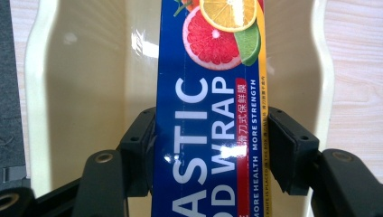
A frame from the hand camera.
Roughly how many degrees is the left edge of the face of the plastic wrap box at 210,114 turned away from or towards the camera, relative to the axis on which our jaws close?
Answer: 2 degrees towards
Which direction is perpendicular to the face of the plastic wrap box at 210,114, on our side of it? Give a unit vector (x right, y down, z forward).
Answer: (0.04, -0.14, -0.99)
